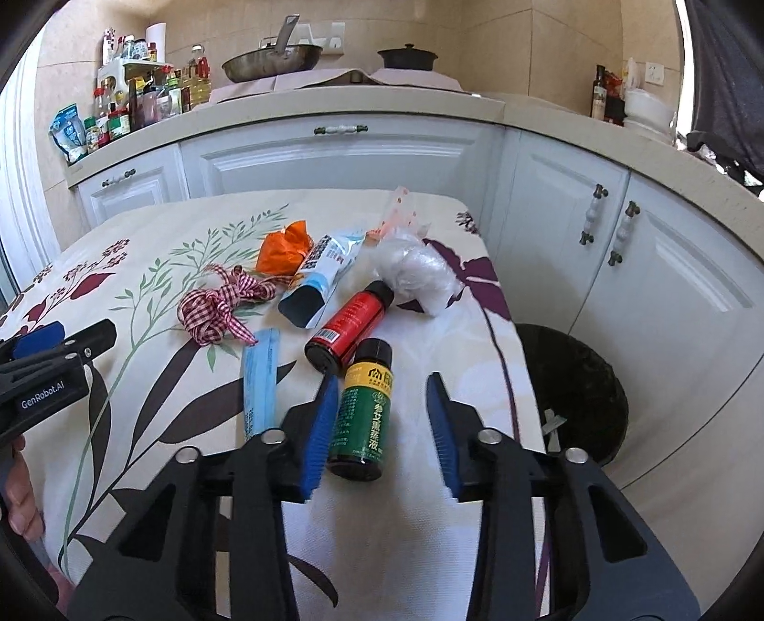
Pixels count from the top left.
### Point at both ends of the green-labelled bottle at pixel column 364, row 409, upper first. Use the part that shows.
column 376, row 338 and column 352, row 480

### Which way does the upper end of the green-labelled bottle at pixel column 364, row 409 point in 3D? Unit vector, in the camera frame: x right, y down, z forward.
[0.10, -0.63, 0.77]

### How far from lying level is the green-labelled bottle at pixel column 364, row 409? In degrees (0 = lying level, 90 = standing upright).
0°.

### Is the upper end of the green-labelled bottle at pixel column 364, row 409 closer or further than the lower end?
Further.

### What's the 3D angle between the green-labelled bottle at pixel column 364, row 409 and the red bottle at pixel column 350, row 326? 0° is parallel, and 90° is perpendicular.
21°.

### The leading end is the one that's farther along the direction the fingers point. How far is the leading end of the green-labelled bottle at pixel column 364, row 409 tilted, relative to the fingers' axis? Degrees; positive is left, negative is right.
-6

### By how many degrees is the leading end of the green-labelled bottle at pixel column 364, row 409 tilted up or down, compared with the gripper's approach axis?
Up by 24°.

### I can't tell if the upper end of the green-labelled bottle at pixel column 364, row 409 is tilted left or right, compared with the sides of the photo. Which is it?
Right.

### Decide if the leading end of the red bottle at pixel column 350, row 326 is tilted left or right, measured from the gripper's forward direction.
Right.

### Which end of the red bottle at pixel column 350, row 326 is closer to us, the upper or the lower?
Lower.

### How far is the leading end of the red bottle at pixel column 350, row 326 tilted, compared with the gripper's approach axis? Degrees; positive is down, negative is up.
-24

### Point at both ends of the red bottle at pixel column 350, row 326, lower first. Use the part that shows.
column 314, row 368 and column 385, row 284

